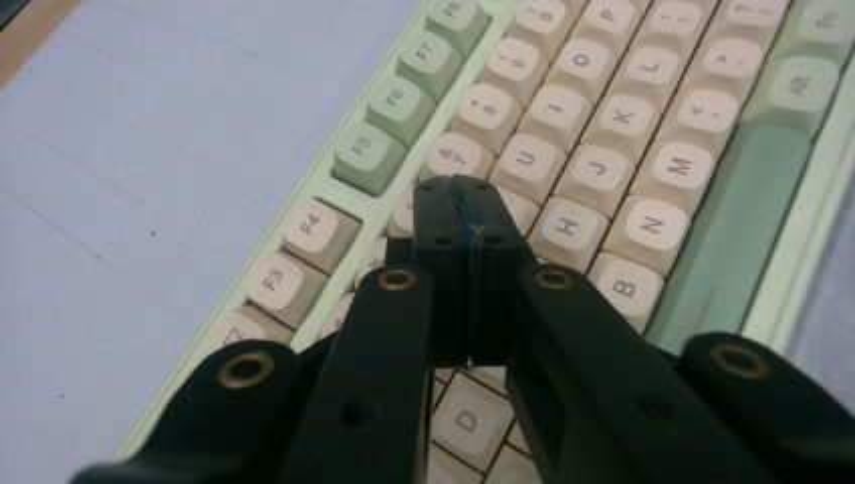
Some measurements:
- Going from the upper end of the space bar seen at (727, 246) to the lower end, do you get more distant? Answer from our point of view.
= no
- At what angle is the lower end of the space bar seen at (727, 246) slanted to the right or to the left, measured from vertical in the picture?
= 24 degrees left
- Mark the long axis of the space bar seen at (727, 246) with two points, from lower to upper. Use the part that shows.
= (679, 354) and (780, 127)
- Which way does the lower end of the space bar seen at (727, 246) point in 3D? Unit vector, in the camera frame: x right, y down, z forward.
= (-0.52, 0.83, -0.21)
